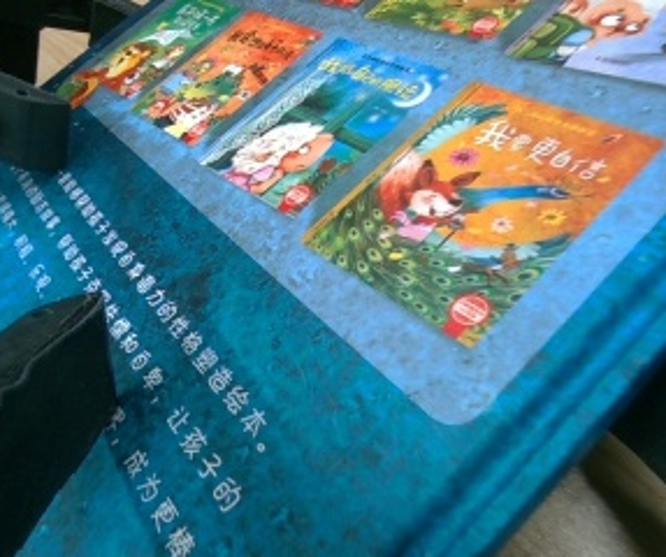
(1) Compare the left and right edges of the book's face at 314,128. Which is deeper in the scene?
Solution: left
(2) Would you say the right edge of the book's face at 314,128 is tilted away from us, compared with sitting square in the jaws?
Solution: no
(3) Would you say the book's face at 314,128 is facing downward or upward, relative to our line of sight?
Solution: up
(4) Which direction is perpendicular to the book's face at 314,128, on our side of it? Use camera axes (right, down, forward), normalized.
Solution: x=-0.31, y=-0.54, z=-0.78
